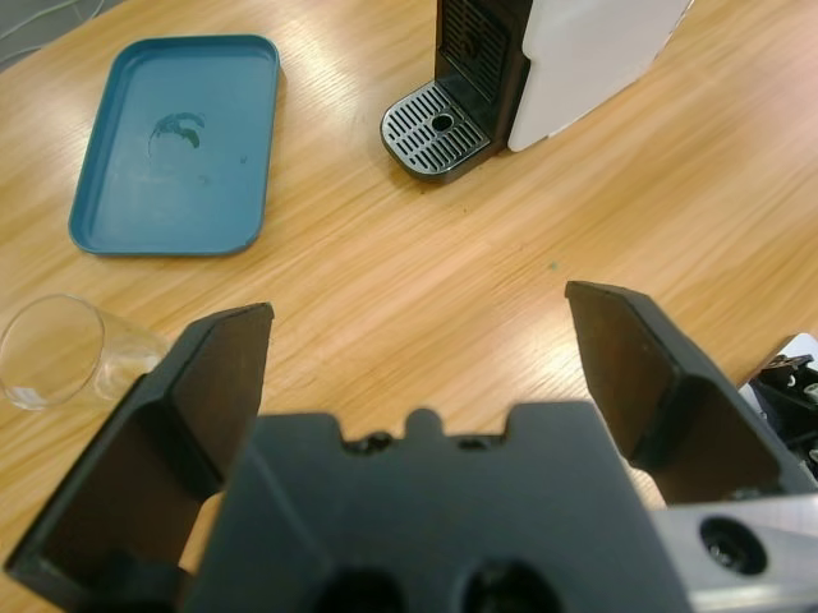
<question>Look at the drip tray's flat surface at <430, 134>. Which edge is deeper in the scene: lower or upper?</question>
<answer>Upper.</answer>
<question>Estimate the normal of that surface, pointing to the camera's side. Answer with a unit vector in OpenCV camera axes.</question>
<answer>(-0.02, -0.29, -0.96)</answer>
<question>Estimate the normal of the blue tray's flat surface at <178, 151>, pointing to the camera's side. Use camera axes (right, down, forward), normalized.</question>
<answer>(-0.02, -0.29, -0.96)</answer>
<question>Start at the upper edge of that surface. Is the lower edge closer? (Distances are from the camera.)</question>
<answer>Yes.</answer>
